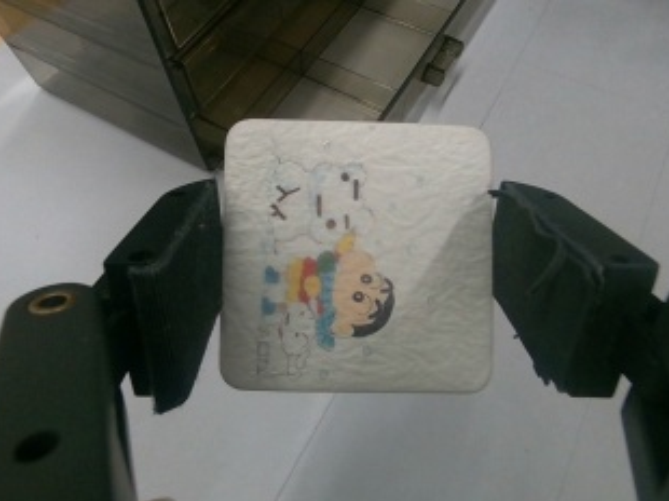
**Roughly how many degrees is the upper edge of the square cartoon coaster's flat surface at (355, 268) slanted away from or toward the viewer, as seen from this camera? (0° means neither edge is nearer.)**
6 degrees away

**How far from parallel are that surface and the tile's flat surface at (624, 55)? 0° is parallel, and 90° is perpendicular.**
20 degrees

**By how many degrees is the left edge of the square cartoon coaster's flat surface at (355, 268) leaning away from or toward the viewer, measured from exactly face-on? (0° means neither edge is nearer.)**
5 degrees toward

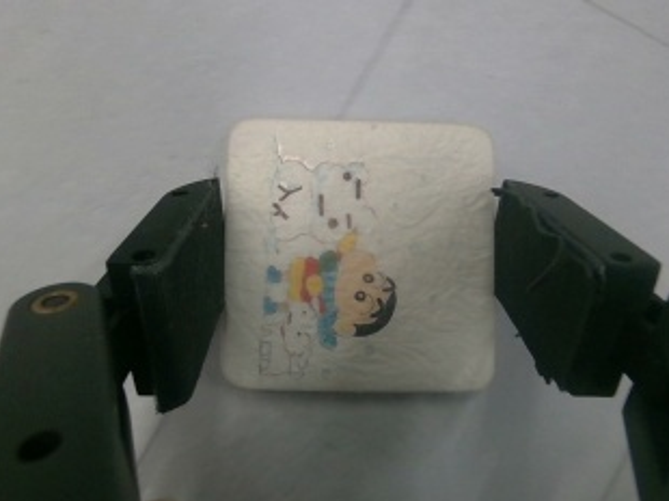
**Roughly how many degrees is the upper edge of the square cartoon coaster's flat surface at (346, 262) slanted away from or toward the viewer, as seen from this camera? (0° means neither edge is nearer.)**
2 degrees toward

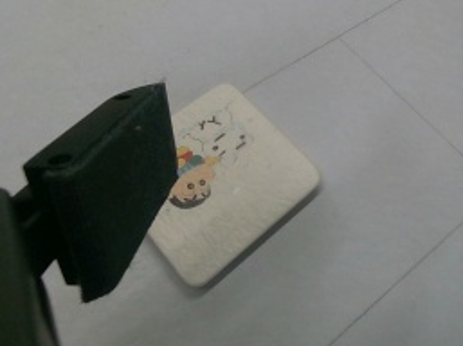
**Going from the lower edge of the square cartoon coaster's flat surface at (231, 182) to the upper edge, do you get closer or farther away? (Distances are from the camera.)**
farther away

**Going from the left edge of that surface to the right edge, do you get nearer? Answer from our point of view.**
yes

